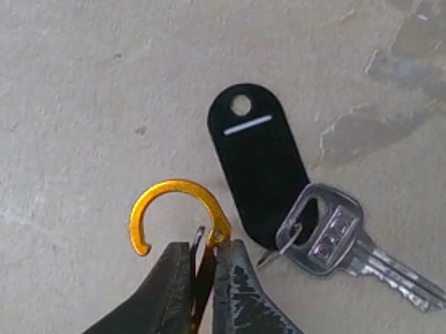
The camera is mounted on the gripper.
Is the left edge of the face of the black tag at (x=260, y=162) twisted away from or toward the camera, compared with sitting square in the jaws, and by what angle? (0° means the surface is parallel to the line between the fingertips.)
1 degree toward
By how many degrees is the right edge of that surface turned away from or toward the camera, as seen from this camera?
4 degrees away
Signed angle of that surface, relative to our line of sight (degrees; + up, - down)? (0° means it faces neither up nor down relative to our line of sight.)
4
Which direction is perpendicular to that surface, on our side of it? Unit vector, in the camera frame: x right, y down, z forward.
x=0.00, y=-0.06, z=-1.00
